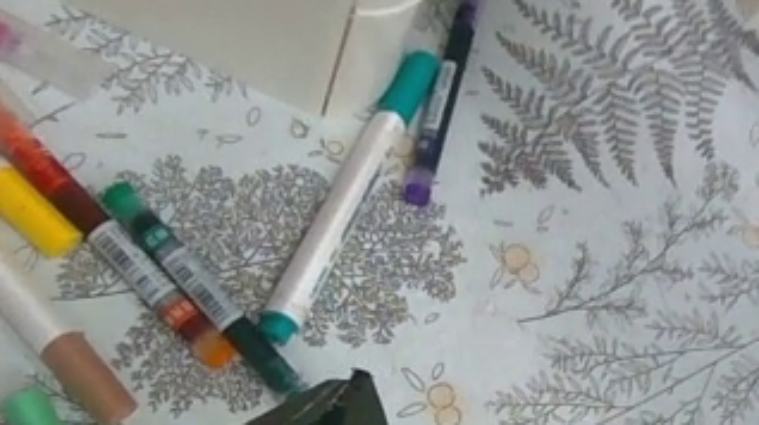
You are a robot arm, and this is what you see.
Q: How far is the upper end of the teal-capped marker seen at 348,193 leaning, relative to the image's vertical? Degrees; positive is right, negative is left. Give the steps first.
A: Ends: upper 428,52; lower 267,338
Result: 29
